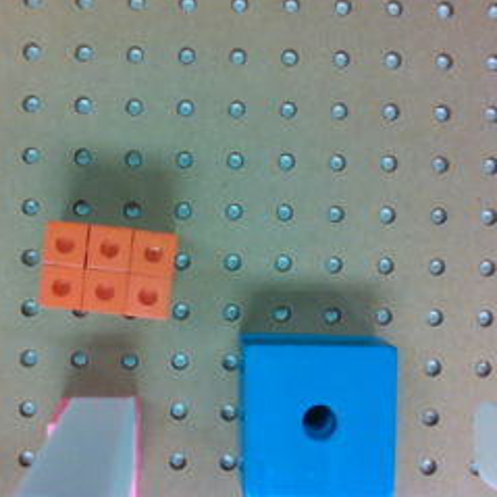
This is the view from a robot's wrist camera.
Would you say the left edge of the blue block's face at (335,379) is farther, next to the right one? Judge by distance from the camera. no
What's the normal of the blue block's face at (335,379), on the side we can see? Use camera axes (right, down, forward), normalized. x=0.15, y=0.05, z=-0.99
